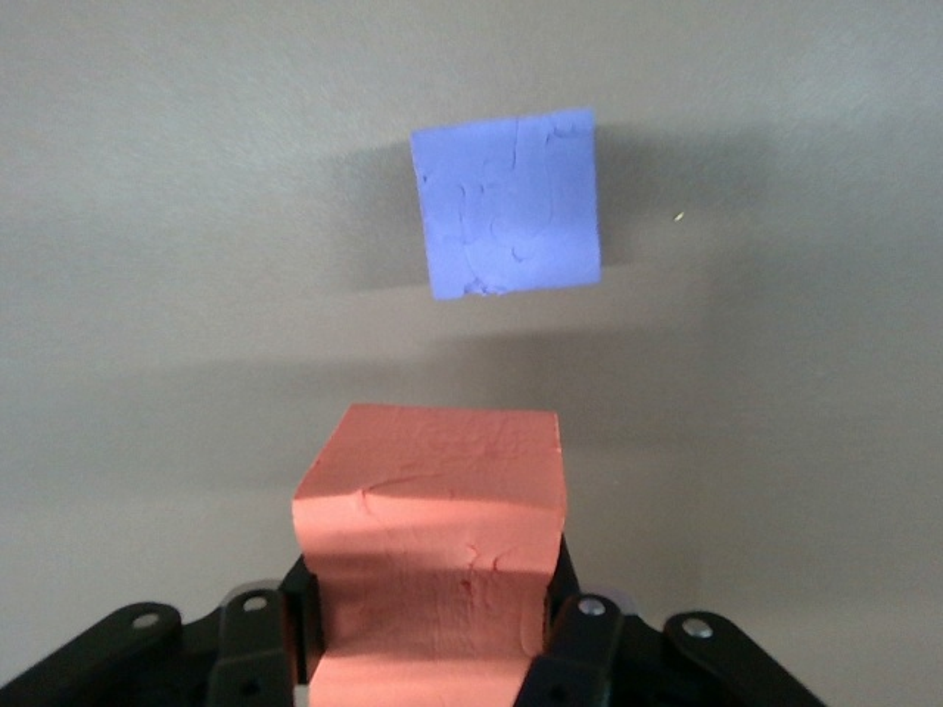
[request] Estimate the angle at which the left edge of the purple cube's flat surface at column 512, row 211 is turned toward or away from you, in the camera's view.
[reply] 6° toward me
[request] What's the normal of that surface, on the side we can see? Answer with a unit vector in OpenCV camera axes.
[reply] [0.04, 0.31, -0.95]
